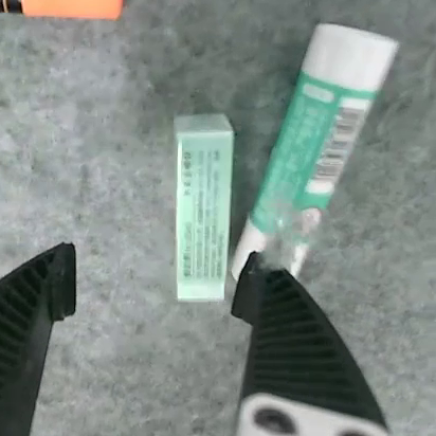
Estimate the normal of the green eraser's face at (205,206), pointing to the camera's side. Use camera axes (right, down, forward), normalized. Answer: (0.16, 0.48, -0.86)
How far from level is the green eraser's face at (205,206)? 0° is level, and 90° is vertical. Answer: 2°
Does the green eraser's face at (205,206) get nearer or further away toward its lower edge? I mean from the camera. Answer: Further away
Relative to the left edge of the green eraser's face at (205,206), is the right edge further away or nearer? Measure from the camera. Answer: Further away
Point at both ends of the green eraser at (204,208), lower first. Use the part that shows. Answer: (199,303) and (208,114)
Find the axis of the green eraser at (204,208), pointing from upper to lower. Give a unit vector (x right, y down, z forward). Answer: (-0.06, 0.88, 0.47)
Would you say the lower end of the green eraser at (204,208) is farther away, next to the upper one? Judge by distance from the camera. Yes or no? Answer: Yes
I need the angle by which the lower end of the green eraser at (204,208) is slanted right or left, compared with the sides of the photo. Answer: Left by 3°
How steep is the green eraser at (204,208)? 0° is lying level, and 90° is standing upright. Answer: 2°
